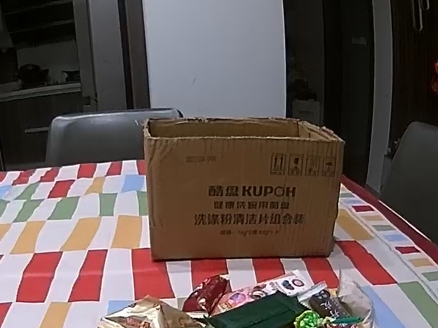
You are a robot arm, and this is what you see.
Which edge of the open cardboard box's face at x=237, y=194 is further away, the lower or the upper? The lower edge.
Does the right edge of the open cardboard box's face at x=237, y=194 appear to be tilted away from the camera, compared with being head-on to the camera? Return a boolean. True
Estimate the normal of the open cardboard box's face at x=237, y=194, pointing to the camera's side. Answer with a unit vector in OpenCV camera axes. x=0.15, y=0.28, z=-0.95
